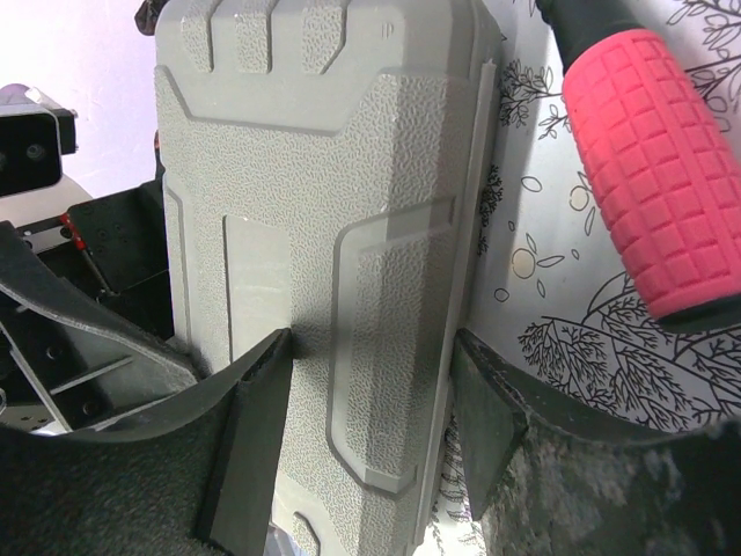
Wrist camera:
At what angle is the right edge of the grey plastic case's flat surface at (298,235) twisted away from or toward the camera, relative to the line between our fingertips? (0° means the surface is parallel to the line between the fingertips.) Toward by 36 degrees.
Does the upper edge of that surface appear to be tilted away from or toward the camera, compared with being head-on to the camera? Toward.
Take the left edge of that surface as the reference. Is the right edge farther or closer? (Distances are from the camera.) Closer.
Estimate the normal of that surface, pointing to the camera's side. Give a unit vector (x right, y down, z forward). (-0.61, 0.20, -0.77)
